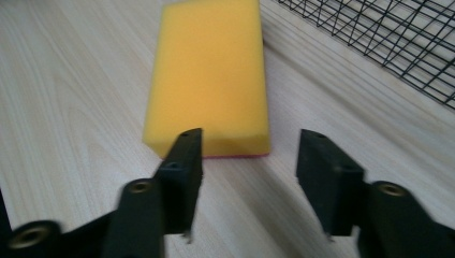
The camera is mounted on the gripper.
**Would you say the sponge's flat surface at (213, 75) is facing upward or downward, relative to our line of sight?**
up

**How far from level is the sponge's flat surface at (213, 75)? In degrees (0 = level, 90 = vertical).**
2 degrees

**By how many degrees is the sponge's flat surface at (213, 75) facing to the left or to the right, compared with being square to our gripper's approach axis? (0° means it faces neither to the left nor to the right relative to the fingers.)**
left by 13 degrees

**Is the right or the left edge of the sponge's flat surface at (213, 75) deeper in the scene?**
left

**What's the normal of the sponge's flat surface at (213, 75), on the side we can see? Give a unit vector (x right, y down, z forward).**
(-0.17, -0.36, -0.92)

